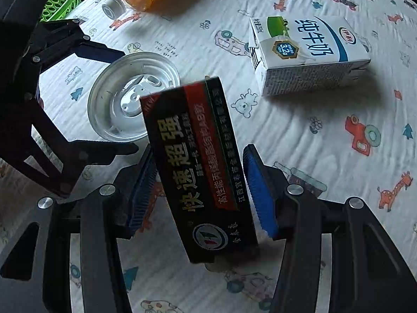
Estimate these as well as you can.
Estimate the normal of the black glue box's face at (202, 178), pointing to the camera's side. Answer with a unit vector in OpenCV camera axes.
(0.01, 0.28, -0.96)
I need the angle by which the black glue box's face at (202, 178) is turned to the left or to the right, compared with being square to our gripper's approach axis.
to the left by 2 degrees
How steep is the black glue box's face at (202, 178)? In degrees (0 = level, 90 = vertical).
33 degrees
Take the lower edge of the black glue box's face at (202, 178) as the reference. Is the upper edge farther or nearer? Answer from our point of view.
nearer
